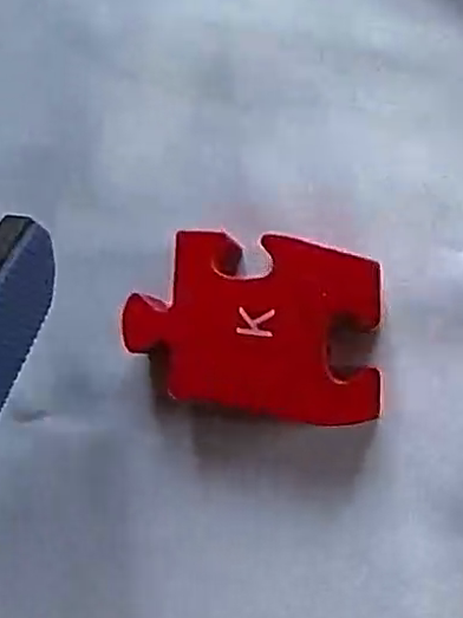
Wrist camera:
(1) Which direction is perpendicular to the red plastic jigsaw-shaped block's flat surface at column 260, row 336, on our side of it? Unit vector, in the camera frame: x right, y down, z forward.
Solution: [-0.16, -0.05, -0.99]
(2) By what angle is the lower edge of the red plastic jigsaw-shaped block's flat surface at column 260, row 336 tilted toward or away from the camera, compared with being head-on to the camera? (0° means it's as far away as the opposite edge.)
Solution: 1° toward the camera
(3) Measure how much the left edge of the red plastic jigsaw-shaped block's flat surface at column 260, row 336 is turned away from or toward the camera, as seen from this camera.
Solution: 7° away from the camera
